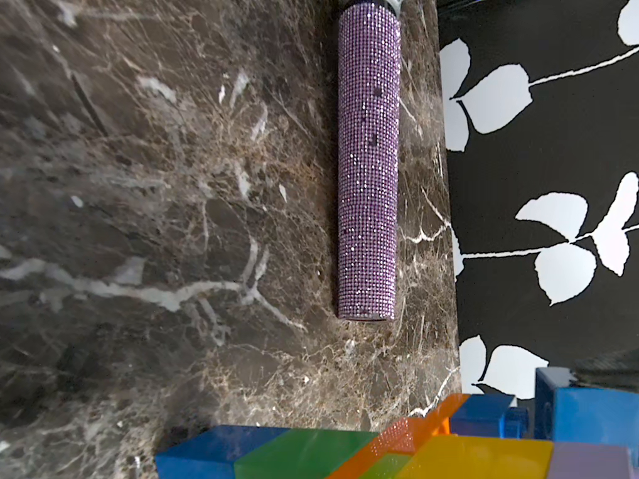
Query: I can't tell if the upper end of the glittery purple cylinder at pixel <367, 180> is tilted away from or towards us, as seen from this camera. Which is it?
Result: Away
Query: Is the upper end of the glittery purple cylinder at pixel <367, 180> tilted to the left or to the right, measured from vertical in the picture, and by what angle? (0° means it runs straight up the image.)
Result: Left by 1°
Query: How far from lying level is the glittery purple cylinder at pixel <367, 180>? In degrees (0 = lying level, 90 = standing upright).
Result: 2°
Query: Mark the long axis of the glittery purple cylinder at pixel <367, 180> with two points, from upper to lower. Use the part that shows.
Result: <365, 1> and <369, 320>
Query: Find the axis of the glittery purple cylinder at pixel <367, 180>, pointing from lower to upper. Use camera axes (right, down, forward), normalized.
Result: (0.01, -0.97, 0.25)
